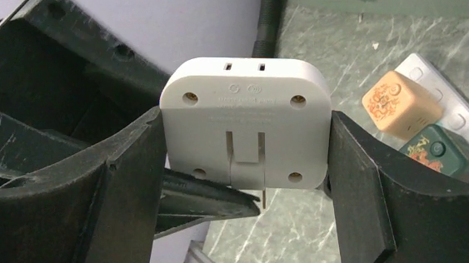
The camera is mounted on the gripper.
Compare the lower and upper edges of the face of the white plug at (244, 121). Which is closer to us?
upper
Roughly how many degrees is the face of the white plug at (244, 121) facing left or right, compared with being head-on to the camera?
6 deg left
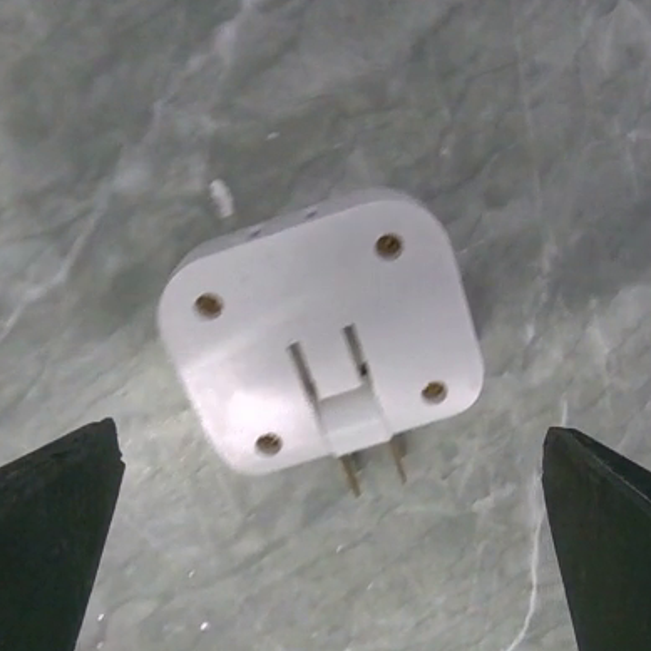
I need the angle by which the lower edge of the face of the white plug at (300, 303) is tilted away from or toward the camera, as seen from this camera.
19 deg away
